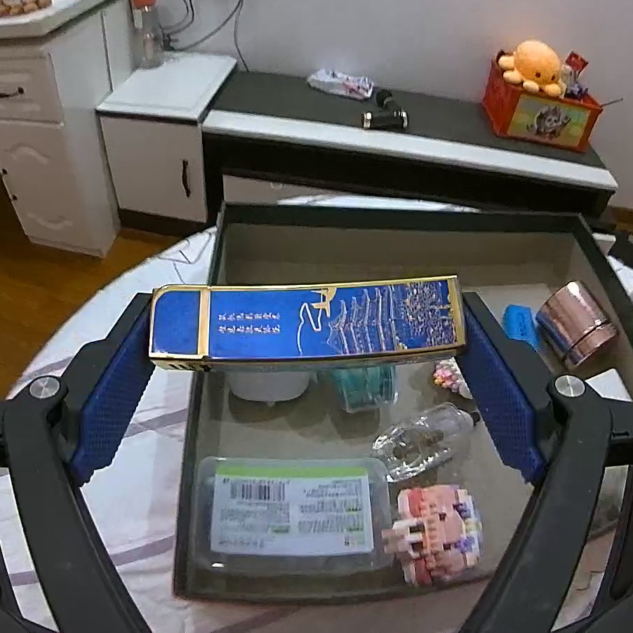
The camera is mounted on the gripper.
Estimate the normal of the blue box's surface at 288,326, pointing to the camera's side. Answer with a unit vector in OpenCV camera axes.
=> (0.02, -0.32, -0.95)
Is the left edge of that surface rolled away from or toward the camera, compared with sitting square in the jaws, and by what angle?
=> away from the camera by 1°
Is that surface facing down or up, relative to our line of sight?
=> up
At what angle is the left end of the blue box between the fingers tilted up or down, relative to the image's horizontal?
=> down by 2°
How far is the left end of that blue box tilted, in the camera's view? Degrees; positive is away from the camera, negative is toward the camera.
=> -1
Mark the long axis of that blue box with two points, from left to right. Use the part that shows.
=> 145,325 and 464,312
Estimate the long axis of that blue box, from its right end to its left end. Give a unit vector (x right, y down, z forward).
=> (-1.00, 0.05, -0.04)
